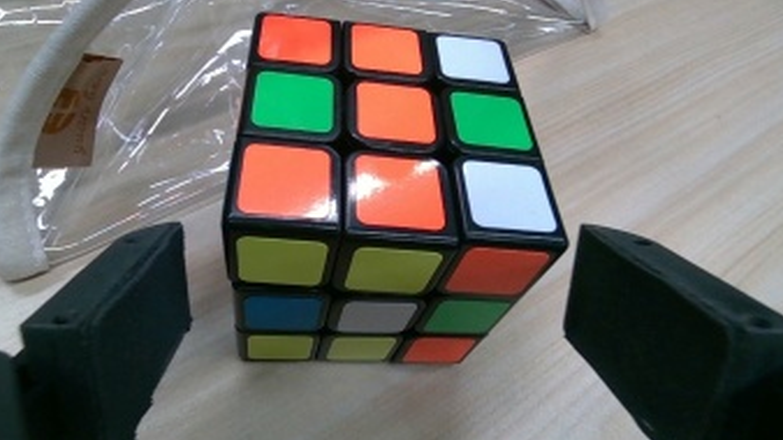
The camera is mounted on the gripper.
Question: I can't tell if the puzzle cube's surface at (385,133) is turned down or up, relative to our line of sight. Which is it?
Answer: up

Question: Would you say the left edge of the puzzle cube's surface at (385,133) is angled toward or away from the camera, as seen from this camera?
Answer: toward

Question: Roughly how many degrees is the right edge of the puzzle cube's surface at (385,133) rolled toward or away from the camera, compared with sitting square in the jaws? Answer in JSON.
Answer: {"direction": "away", "degrees": 6}

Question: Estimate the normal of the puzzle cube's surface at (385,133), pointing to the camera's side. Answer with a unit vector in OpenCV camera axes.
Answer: [0.21, -0.55, -0.81]

